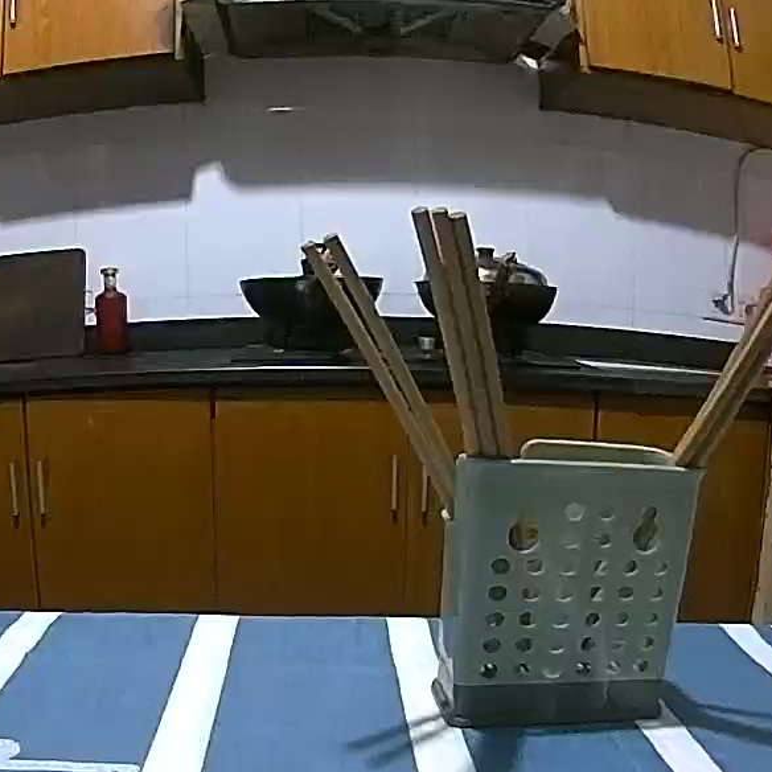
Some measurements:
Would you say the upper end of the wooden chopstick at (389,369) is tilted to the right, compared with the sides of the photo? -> no
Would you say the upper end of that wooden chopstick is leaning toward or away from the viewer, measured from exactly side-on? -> toward the viewer
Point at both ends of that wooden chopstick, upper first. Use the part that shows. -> (317,239) and (457,503)
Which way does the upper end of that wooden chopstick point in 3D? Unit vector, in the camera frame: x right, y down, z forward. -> (-0.44, -0.85, -0.29)
